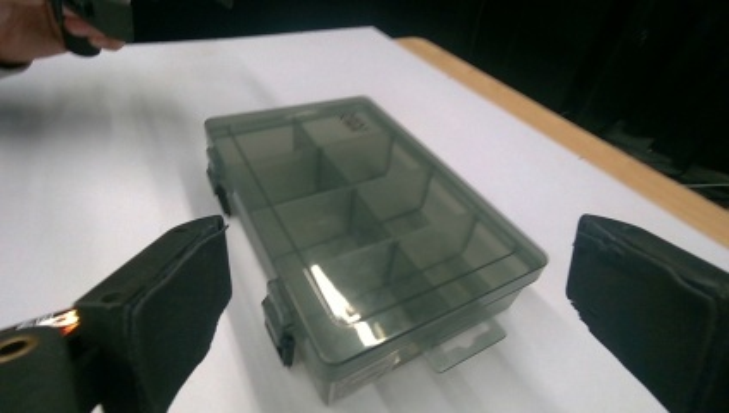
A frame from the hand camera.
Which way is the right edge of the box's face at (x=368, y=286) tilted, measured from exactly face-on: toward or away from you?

Away

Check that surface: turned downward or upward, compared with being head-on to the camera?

Up

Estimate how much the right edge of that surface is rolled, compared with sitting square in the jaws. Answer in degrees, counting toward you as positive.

-8

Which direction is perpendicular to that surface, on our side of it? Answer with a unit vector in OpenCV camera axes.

x=0.14, y=-0.77, z=-0.63

